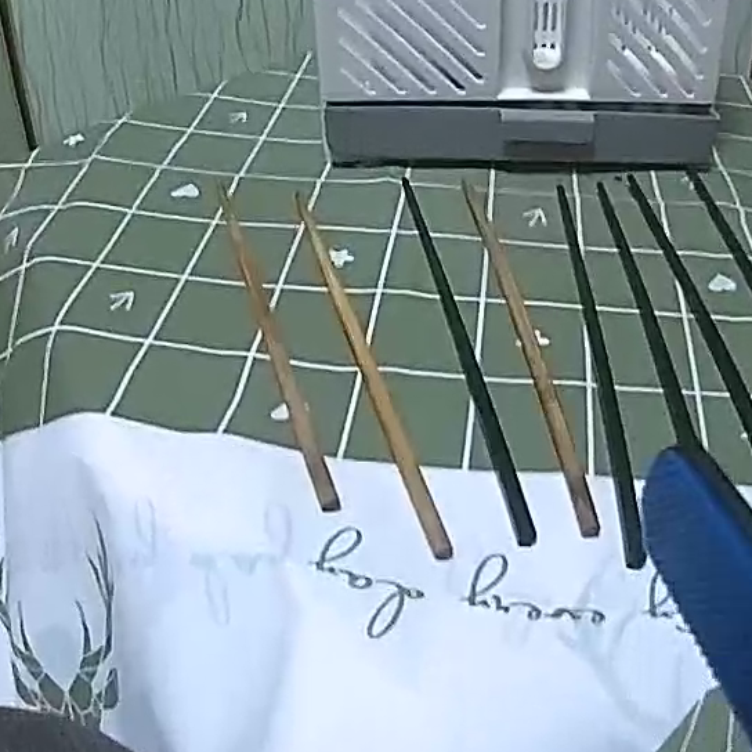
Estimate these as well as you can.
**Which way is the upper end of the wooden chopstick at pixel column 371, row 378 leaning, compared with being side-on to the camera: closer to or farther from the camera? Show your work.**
Ends: upper column 295, row 195; lower column 447, row 560
Axis, lower to upper (right, down, forward): x=-0.28, y=-0.67, z=0.69
Result: farther from the camera

